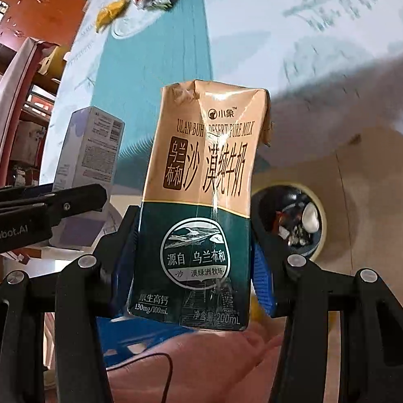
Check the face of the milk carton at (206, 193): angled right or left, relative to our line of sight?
Left
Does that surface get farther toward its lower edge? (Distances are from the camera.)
Nope
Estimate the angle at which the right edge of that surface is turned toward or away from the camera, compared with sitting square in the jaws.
12° toward the camera
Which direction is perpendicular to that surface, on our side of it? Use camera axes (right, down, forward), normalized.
(-0.17, -0.12, -0.98)
